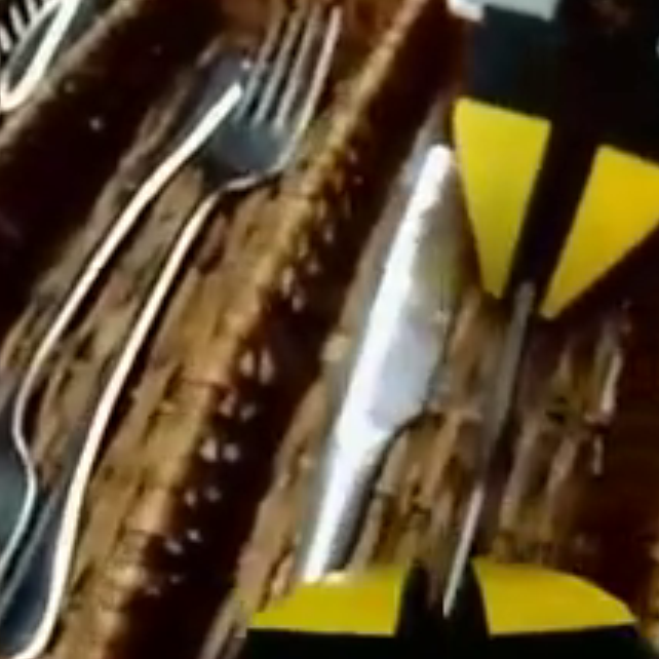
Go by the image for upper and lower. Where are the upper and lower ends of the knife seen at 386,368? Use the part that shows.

460,149 and 312,587

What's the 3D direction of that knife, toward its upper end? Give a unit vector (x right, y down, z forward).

[0.34, -0.85, 0.41]

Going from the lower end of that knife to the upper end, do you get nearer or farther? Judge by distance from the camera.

Farther

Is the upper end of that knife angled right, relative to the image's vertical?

Yes

